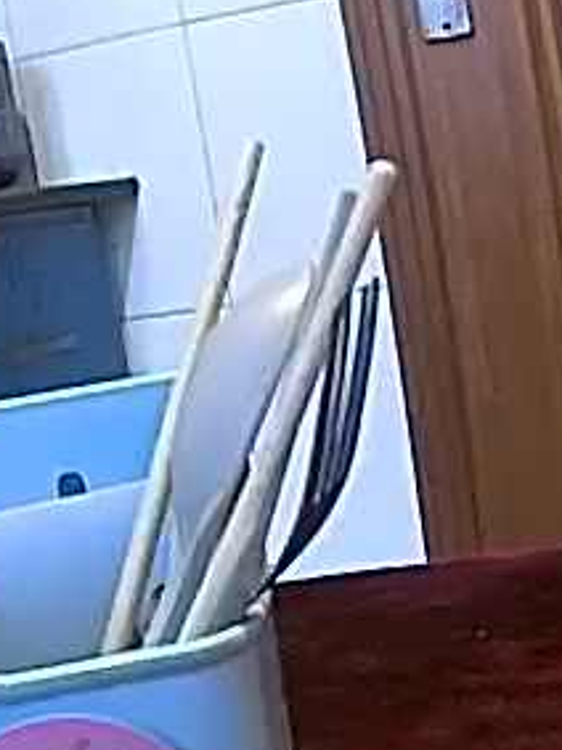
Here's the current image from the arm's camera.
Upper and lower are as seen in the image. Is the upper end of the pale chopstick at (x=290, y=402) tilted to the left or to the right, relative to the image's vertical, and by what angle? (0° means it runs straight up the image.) to the right by 20°
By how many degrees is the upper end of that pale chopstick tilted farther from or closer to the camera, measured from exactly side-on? closer to the camera by 4°
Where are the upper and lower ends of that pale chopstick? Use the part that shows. (x=378, y=158) and (x=202, y=648)
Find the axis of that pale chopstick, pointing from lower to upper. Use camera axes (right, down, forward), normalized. (0.34, -0.94, -0.05)
